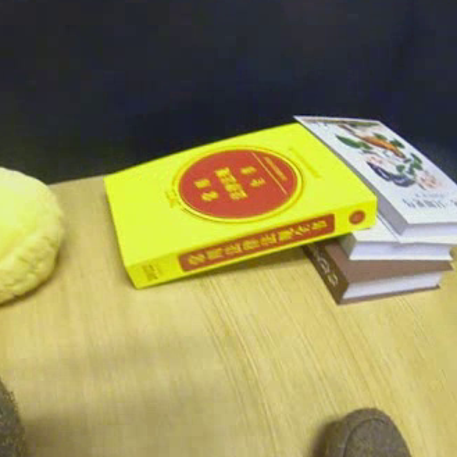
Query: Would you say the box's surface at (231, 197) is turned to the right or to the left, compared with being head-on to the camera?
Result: Left.
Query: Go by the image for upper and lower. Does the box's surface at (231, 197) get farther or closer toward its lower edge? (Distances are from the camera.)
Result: Closer.
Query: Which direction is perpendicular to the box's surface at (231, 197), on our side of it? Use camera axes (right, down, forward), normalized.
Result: x=-0.16, y=-0.71, z=-0.68
